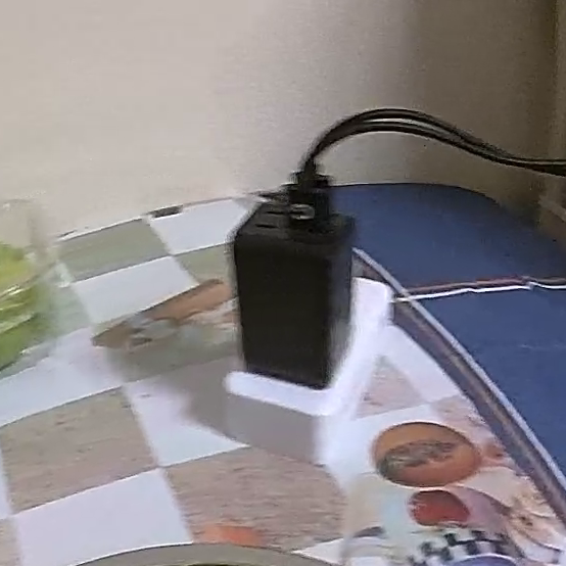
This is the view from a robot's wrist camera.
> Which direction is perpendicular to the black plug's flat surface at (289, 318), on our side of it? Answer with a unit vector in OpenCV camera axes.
(-0.27, 0.51, -0.82)
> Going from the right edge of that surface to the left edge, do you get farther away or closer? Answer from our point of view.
farther away
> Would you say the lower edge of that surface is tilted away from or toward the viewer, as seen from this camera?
away
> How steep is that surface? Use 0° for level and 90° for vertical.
89°
